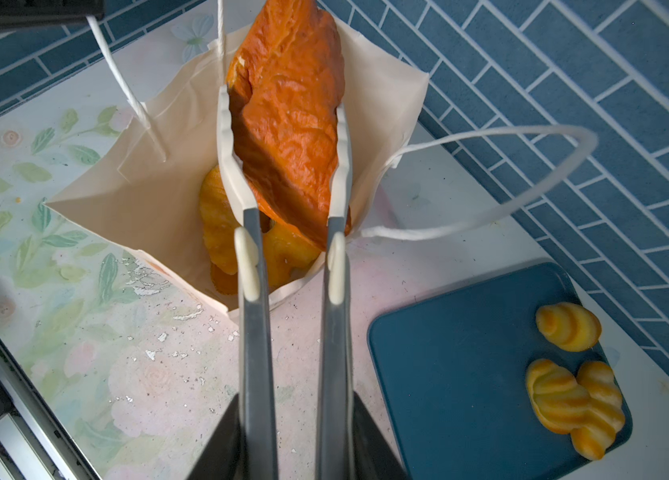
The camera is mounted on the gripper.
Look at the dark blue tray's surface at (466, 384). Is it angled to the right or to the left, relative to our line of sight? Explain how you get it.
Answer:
Normal (right, down, forward): (0.28, -0.29, -0.92)
Result: Right
